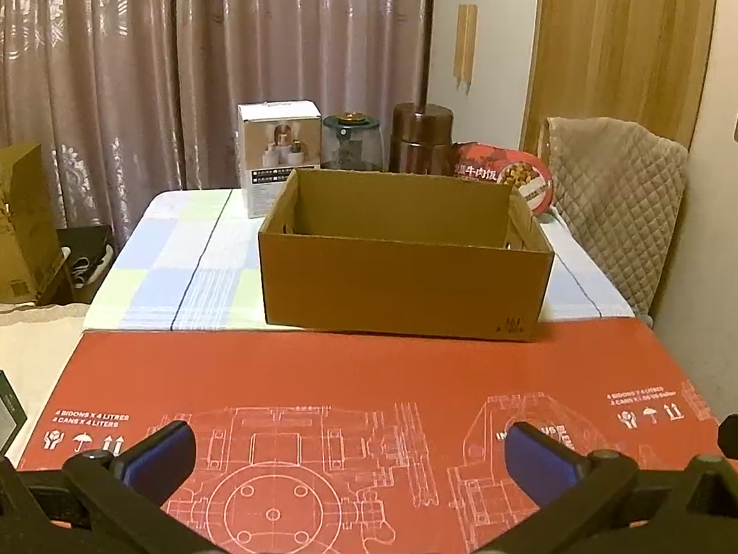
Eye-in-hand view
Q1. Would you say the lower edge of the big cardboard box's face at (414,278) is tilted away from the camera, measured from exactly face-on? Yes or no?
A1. Yes.

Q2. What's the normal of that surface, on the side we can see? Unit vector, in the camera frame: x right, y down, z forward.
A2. x=-0.04, y=0.55, z=-0.84

